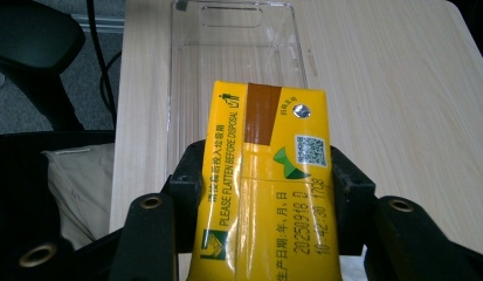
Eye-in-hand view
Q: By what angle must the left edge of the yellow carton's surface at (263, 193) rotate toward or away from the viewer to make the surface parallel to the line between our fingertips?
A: turn it 1 degree toward the viewer
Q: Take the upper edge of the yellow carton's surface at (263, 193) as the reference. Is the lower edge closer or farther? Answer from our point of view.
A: closer
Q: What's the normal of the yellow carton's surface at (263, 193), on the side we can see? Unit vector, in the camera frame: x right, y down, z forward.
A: x=0.01, y=-0.37, z=-0.93
